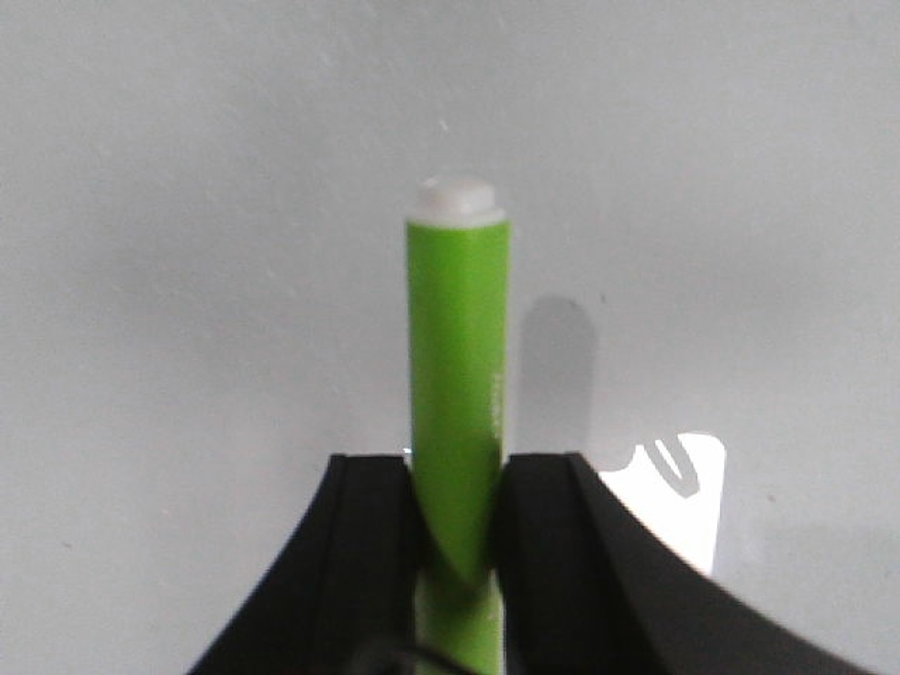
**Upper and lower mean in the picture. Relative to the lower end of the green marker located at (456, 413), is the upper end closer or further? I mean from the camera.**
closer

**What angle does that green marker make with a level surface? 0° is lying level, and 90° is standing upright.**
8°

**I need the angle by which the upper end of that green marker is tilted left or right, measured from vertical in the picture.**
0°

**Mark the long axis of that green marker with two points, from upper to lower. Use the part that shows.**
(457, 177) and (456, 674)

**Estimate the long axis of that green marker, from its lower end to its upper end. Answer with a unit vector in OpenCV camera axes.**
[0.00, -0.94, -0.35]

